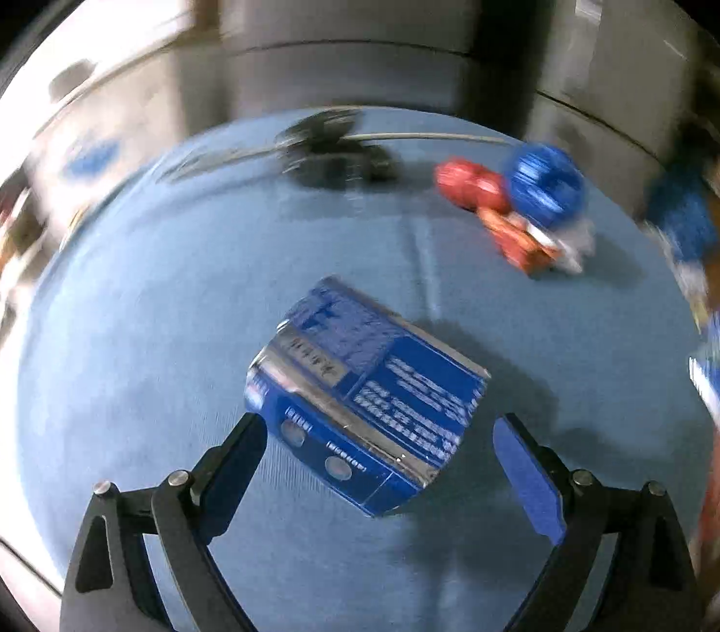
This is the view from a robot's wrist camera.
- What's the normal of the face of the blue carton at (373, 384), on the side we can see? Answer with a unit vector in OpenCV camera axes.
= x=0.02, y=-0.60, z=-0.80
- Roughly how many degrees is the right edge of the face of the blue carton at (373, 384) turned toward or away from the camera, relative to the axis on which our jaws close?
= Away by 3°
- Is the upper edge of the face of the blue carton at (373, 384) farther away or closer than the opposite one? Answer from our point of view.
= Farther away
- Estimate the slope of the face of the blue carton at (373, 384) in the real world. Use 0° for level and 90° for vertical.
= 1°
